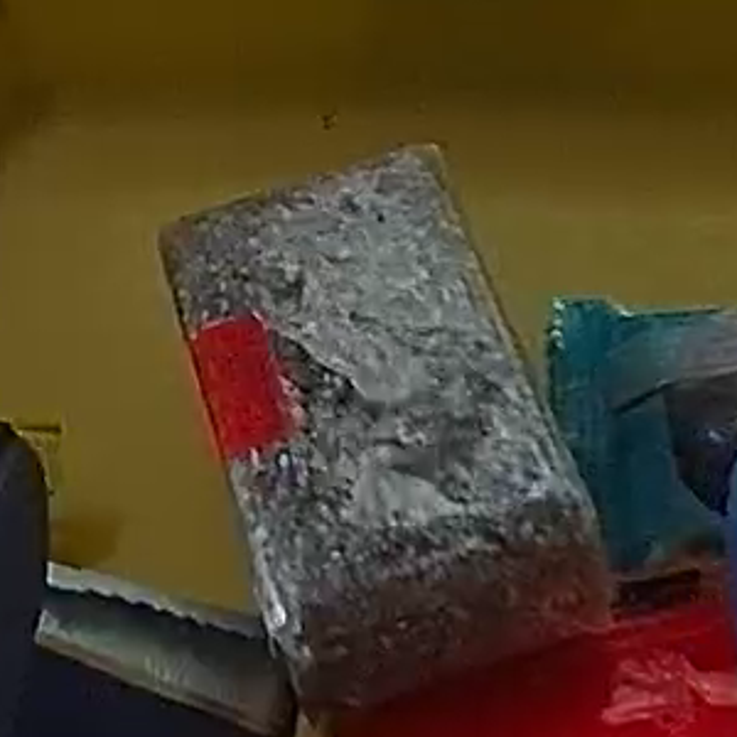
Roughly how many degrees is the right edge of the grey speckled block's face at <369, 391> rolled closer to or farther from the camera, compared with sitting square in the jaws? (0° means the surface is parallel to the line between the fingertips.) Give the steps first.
Normal (right, down, forward): x=-0.13, y=-0.54, z=-0.83
Line between the fingertips: x=1.00, y=0.00, z=0.00
Result: 8 degrees closer to the camera
